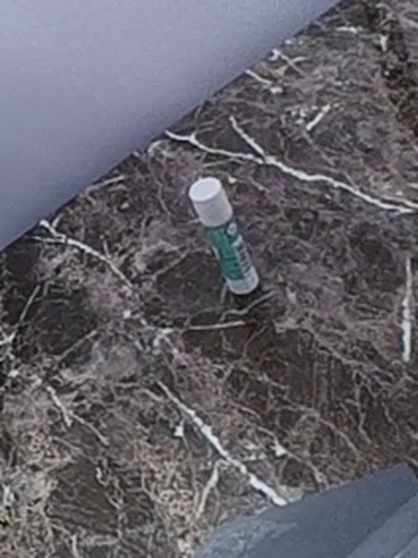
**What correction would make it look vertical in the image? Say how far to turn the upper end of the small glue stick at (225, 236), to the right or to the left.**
turn it right by 22°

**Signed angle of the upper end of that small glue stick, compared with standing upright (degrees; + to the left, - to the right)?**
-1

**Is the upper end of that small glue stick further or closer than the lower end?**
closer

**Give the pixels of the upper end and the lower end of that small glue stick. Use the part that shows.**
(201, 179) and (246, 294)

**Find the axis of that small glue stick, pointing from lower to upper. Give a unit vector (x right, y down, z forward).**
[-0.29, -0.69, -0.66]

